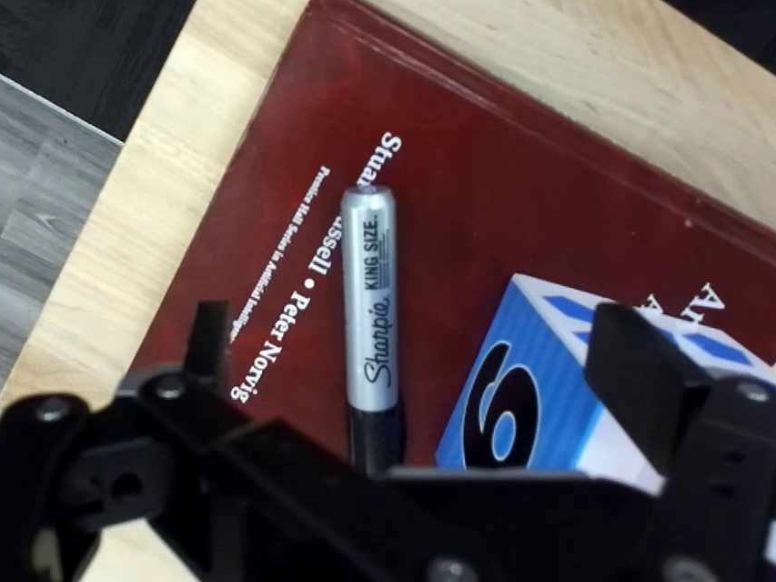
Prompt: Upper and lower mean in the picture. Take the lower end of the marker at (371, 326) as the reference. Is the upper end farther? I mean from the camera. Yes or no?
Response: no

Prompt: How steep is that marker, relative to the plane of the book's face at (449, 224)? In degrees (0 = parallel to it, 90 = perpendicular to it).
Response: 3°

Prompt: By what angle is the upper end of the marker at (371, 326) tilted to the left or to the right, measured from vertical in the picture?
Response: 1° left

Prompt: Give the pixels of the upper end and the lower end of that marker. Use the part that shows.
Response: (370, 185) and (373, 474)

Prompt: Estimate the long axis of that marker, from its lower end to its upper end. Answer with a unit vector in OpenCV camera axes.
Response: [0.00, -0.91, -0.42]

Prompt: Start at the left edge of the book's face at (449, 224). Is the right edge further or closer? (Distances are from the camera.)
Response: further

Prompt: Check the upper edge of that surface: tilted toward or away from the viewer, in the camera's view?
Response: toward

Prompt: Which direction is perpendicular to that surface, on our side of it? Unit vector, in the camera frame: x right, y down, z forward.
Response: [0.09, 0.37, -0.92]

